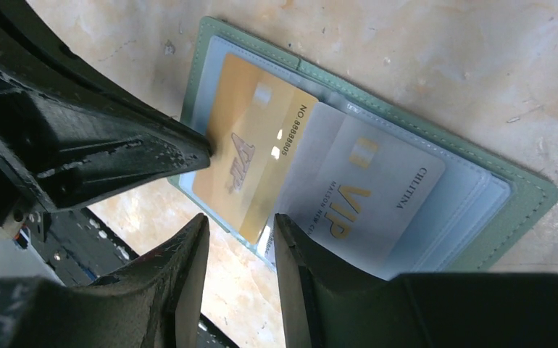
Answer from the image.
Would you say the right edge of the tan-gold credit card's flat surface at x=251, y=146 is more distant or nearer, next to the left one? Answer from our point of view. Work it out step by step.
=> Normal (right, down, forward): (-0.53, 0.21, -0.82)
Result: nearer
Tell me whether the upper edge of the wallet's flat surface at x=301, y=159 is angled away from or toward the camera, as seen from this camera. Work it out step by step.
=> Normal (right, down, forward): (-0.51, 0.21, -0.83)
Result: toward the camera
